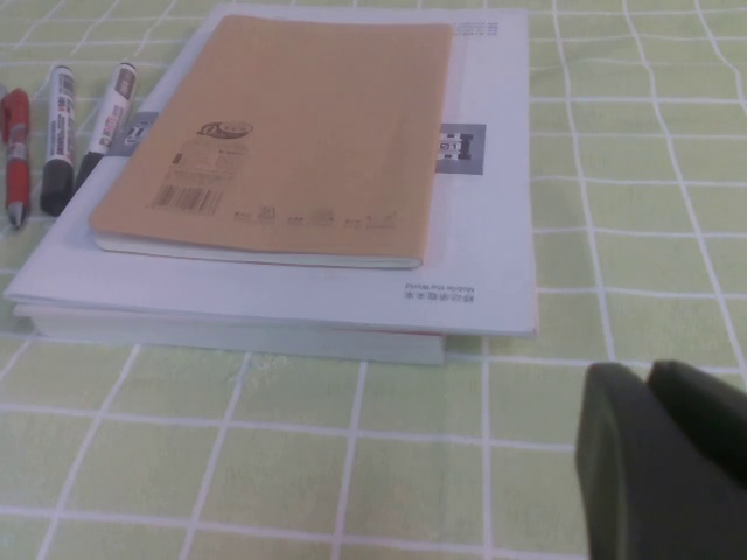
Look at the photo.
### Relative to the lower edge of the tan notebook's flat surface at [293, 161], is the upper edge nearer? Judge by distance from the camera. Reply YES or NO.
NO

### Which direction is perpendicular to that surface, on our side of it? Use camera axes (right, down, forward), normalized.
[-0.02, -0.72, -0.69]

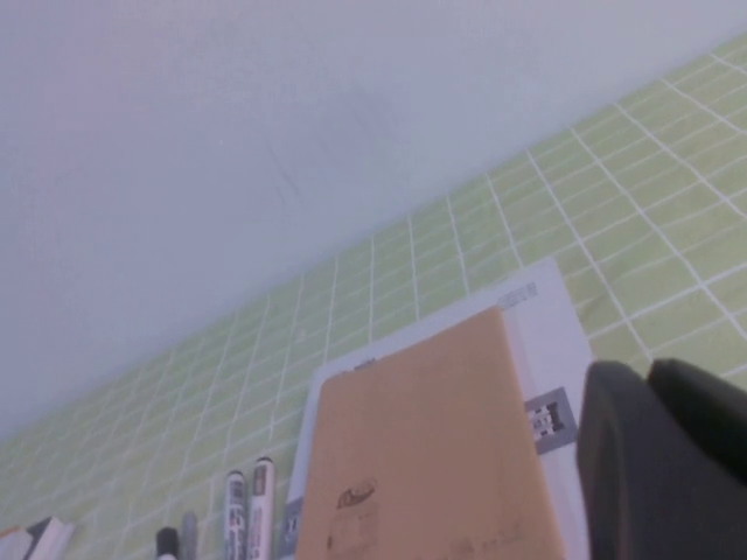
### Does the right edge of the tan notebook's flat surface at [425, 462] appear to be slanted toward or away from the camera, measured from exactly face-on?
Toward.

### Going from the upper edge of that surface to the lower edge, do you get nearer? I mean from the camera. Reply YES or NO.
YES

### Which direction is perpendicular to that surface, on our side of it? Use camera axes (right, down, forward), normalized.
[-0.50, -0.77, -0.40]

